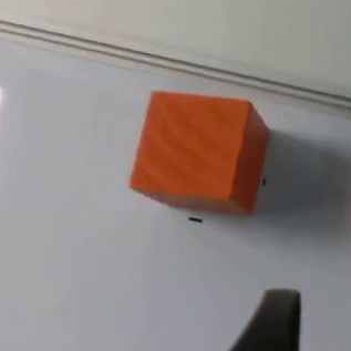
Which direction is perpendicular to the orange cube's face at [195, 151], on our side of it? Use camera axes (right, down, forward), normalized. [-0.29, -0.24, -0.93]
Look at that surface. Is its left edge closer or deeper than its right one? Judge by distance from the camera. Deeper
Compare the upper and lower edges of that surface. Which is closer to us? The lower edge
